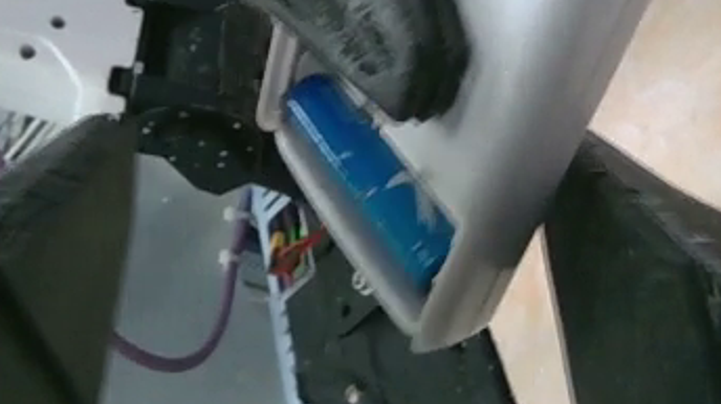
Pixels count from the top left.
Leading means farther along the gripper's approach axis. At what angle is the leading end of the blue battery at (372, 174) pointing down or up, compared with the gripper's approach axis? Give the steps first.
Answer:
Ends: upper (299, 81); lower (447, 270)
Axis, lower to upper (right, down, forward): (-0.56, -0.73, 0.39)
Fingers: (-0.01, -0.88, 0.47)
Result: 0°
